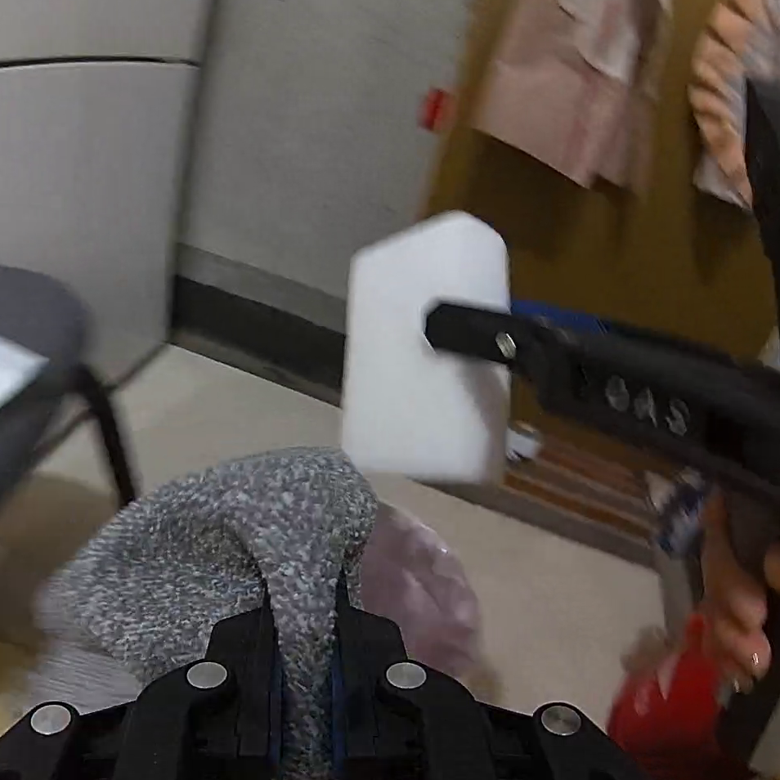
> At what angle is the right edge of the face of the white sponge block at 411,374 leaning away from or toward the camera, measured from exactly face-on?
40° toward
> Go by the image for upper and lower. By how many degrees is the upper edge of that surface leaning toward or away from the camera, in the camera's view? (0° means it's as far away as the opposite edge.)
3° away
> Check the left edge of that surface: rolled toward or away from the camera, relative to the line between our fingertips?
away
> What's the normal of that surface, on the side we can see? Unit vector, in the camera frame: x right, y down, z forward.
(-0.67, -0.02, -0.74)
